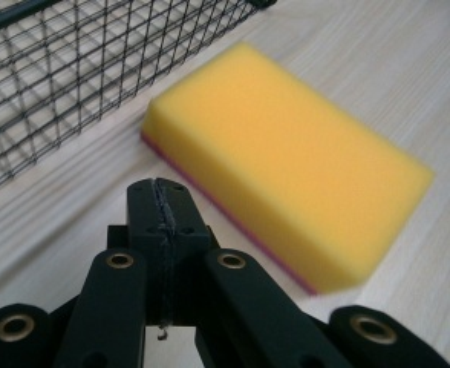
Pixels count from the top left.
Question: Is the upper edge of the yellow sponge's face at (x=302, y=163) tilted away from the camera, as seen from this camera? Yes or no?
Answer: yes

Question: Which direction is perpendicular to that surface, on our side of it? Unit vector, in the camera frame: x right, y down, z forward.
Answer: [0.32, -0.46, -0.83]

